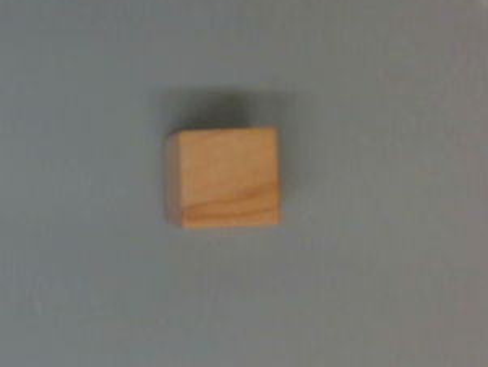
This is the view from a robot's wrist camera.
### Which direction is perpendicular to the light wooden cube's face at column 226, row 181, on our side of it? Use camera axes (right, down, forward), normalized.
(0.24, 0.00, -0.97)

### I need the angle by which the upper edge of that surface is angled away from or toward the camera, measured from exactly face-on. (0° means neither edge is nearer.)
0°.

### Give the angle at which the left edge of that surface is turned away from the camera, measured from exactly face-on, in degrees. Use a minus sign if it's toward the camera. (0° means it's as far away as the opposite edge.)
-13

